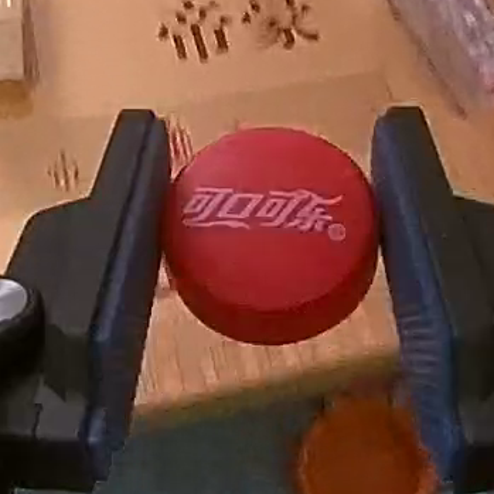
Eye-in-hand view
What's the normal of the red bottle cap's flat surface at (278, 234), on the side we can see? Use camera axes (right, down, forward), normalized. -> x=-0.08, y=-0.33, z=-0.94
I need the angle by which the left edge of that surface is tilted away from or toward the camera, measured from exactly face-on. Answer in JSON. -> {"direction": "away", "degrees": 3}
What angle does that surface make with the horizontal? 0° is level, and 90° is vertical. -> 12 degrees
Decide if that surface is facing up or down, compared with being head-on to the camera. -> Up
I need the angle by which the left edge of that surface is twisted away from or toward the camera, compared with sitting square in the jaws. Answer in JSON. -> {"direction": "away", "degrees": 4}
